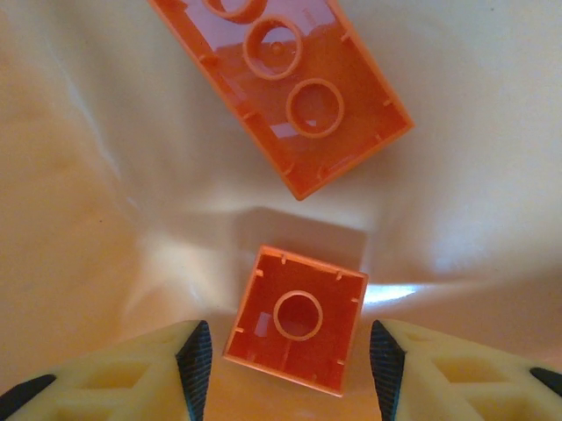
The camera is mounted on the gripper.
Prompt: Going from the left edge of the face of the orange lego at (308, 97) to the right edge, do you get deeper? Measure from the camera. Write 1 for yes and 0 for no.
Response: 0

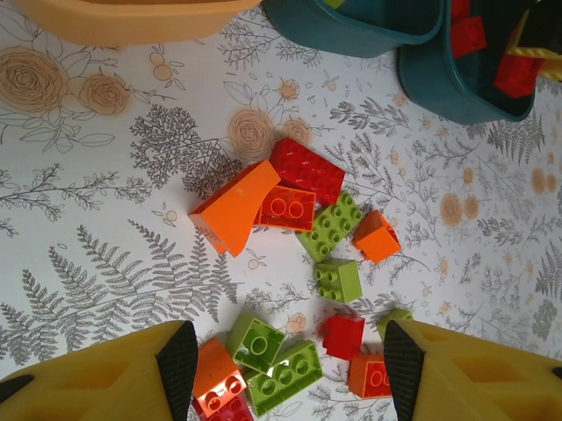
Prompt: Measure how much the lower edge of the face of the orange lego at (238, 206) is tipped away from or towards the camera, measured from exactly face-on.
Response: Towards the camera by 4°

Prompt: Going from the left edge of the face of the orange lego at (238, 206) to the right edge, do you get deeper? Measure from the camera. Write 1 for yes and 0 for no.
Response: 1

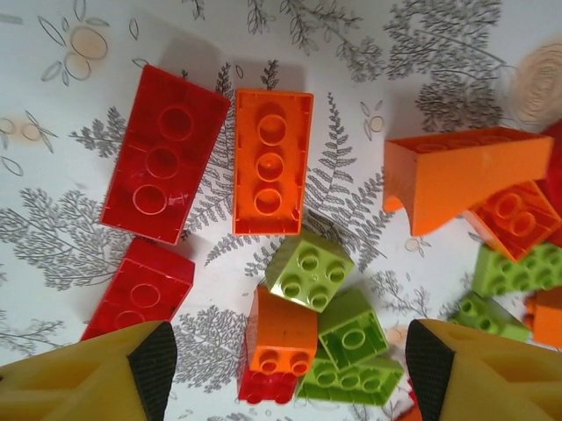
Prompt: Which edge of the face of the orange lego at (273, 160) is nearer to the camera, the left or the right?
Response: The left edge

